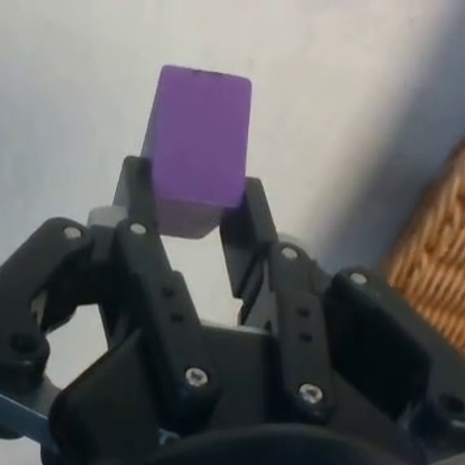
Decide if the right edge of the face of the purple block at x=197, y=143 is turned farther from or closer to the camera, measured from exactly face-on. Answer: farther
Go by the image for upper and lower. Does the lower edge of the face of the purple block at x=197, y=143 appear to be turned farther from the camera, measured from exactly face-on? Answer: nope
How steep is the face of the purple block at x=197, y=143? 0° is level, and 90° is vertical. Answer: 52°
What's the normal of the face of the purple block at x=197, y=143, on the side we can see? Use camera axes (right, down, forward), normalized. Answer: (0.27, -0.37, -0.89)
